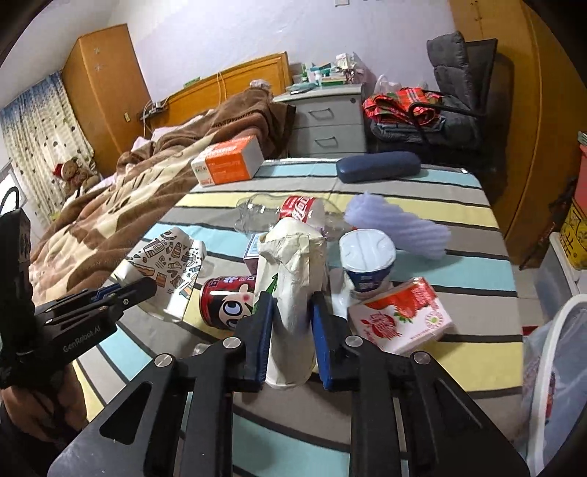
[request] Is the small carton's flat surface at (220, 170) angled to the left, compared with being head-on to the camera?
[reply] yes
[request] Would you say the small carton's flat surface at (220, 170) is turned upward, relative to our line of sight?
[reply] no
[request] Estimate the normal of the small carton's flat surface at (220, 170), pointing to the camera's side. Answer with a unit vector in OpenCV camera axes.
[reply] x=-0.19, y=0.68, z=-0.71
